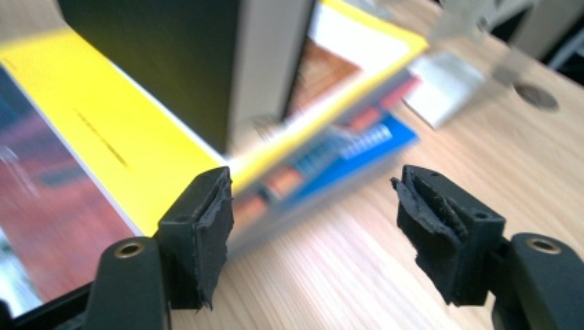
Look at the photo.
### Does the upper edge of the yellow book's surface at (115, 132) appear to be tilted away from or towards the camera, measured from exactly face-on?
away

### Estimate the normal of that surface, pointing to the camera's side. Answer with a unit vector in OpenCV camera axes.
x=0.17, y=-0.61, z=-0.78

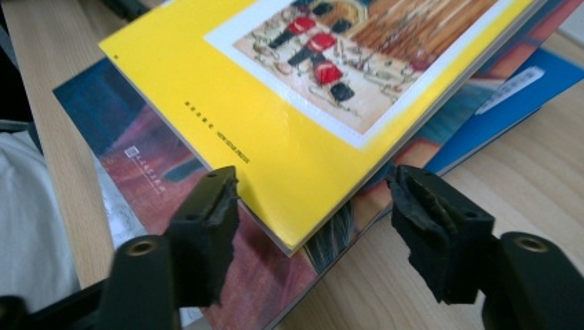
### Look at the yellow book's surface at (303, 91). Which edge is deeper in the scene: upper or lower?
upper

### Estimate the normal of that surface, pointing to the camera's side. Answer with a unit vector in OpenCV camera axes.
x=-0.11, y=-0.46, z=-0.88

